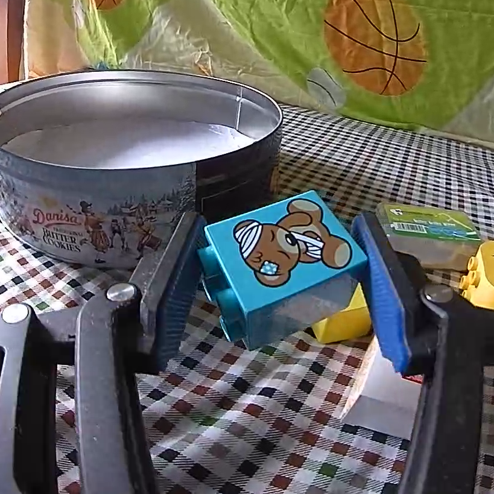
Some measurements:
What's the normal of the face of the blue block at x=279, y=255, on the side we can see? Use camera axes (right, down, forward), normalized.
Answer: x=-0.02, y=-0.56, z=-0.83
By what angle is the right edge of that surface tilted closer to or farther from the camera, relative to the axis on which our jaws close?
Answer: Farther by 2°.
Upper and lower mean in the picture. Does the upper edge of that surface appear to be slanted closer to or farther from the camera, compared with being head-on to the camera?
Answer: Farther.
